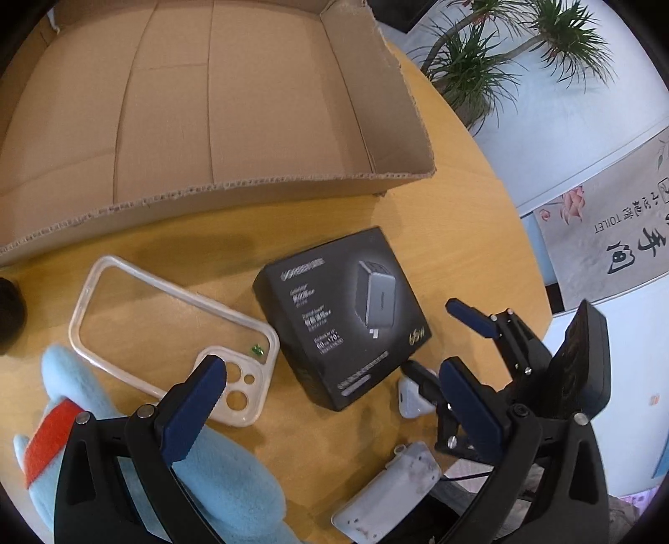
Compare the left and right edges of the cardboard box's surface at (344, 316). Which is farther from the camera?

The right edge.

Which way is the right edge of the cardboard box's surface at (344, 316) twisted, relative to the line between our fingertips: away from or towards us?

Away from us.

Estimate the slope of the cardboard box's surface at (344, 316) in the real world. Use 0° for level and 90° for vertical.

3°.

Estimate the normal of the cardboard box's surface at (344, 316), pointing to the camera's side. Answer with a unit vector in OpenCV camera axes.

[0.45, -0.26, -0.85]

